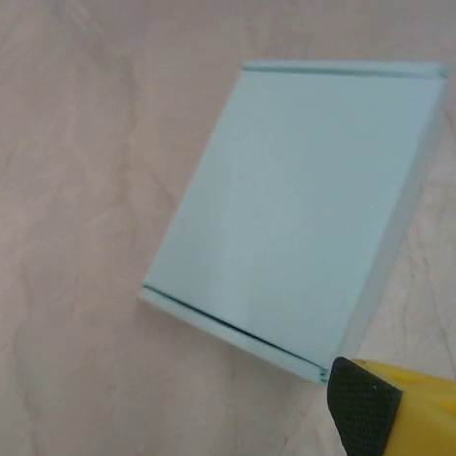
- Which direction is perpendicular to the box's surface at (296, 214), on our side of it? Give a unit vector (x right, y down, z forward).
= (-0.30, -0.32, -0.90)
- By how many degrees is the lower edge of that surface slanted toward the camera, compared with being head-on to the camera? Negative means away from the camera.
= 21
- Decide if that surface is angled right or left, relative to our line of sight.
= left
